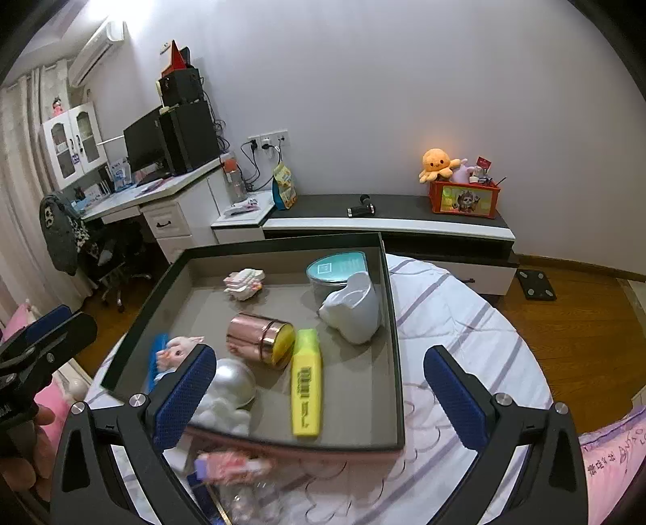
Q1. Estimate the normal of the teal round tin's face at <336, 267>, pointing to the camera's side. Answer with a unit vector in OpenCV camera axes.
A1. (-0.22, -0.76, -0.62)

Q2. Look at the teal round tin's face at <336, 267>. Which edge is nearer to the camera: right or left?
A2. The right edge

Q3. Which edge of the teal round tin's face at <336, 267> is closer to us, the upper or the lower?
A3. The lower edge

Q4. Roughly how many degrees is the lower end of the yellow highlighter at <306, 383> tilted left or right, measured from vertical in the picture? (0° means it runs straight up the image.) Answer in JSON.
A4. {"direction": "left", "degrees": 1}

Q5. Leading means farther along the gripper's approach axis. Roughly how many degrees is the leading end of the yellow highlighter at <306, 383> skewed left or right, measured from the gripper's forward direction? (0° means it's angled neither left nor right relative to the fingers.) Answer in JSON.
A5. {"direction": "left", "degrees": 1}

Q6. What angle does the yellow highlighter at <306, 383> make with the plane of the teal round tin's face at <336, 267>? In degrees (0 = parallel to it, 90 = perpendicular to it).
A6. 4 degrees

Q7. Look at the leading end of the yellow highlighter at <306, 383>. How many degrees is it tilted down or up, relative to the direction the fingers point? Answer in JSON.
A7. {"direction": "up", "degrees": 31}

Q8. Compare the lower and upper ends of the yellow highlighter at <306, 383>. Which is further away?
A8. The upper end

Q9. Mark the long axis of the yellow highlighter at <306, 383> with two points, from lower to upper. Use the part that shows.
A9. <306, 437> and <307, 328>

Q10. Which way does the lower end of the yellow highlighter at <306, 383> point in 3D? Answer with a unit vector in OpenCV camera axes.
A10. (0.02, 0.68, -0.74)

